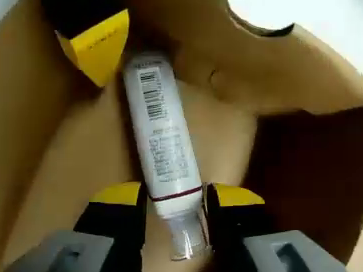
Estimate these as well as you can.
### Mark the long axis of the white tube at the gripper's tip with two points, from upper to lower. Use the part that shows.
(x=142, y=53) and (x=193, y=257)

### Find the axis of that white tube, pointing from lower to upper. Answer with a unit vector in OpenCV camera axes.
(-0.25, -0.96, 0.08)

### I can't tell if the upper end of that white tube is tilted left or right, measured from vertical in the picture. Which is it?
Left.

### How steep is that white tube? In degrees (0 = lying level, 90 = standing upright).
1 deg.

